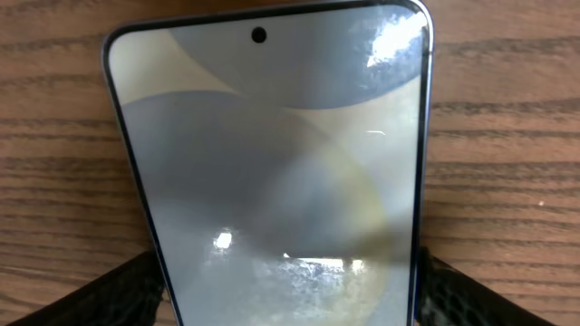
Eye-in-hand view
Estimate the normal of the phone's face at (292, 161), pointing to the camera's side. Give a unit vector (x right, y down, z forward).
(-0.04, 0.35, -0.94)
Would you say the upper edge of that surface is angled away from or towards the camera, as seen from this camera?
towards the camera
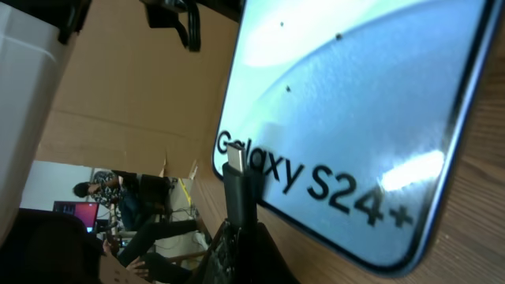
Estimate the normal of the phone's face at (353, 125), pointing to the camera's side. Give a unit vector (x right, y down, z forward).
(-0.75, -0.08, -0.66)
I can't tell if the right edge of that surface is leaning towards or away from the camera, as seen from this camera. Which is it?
towards the camera
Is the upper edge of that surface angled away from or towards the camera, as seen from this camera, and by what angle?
8° away from the camera
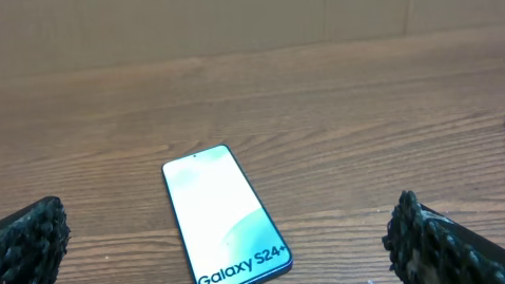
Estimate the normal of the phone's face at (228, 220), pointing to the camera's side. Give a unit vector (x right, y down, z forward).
(-0.08, -0.78, -0.62)
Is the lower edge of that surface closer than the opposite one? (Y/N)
Y
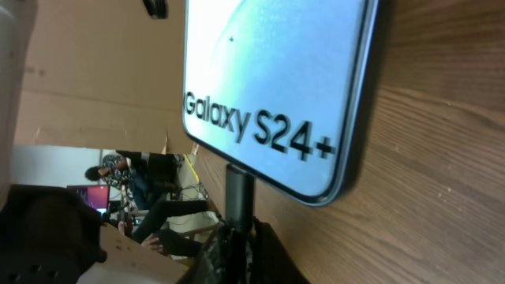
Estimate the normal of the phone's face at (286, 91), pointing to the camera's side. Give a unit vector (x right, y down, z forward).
(-0.76, 0.06, -0.65)
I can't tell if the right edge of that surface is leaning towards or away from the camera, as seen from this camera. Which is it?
towards the camera
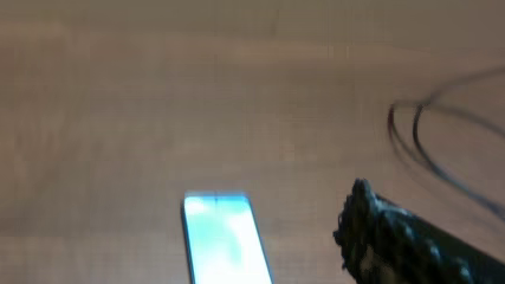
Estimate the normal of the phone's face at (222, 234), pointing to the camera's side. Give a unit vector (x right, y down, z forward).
(0.26, -0.64, -0.72)
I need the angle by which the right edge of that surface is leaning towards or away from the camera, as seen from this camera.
14° away from the camera
